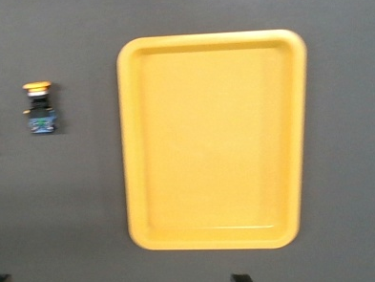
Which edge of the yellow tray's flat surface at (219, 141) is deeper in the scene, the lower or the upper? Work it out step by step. Normal (right, down, forward): (0.03, 0.19, -0.98)
Result: lower
